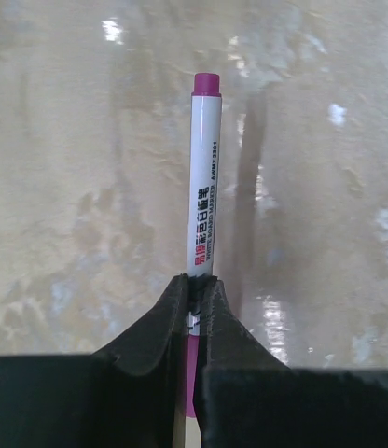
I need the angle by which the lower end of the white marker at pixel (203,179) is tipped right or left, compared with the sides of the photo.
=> left by 3 degrees
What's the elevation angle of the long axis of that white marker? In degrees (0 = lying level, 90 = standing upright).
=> 3 degrees
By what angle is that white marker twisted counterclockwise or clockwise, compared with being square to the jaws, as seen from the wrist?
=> clockwise by 4 degrees
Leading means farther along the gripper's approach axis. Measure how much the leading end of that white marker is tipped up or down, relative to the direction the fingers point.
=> up by 56 degrees
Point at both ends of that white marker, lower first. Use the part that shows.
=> (198,278) and (209,73)
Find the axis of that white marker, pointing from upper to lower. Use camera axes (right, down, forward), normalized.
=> (-0.04, 0.97, 0.25)
